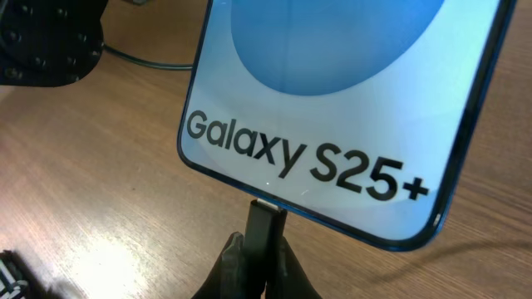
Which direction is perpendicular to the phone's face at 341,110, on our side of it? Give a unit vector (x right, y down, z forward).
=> [-0.48, -0.08, -0.87]
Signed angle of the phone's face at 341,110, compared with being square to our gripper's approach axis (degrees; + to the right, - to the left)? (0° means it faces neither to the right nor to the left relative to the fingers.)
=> -33
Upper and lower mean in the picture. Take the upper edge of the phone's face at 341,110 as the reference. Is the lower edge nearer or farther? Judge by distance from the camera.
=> nearer
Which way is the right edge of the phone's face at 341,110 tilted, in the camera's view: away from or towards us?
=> towards us
